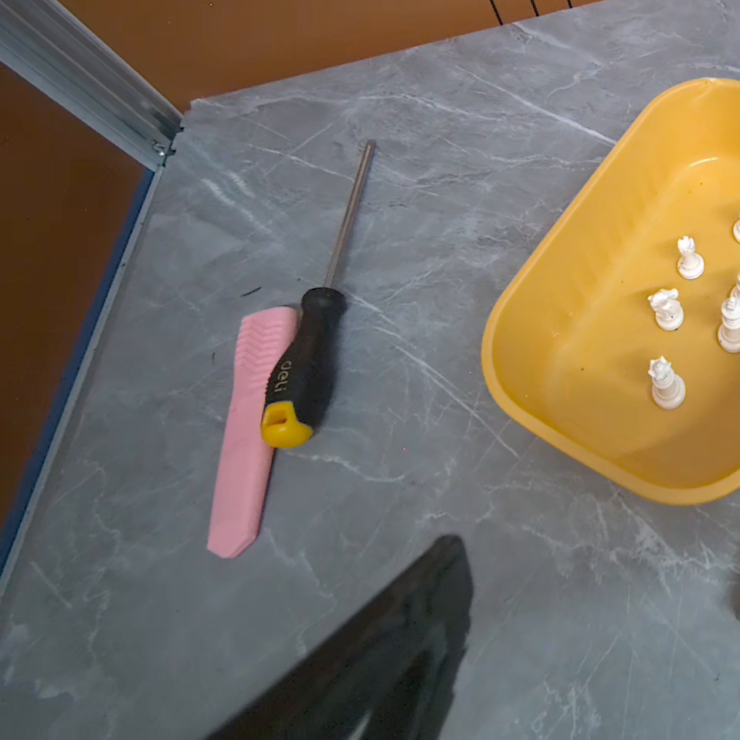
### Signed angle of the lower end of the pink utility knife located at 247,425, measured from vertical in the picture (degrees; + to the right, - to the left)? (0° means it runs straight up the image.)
-8

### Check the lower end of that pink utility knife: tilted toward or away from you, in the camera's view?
toward me

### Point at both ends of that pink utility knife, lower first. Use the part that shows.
229,558 and 264,305

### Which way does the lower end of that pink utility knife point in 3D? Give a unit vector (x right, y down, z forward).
(0.02, 0.90, -0.43)

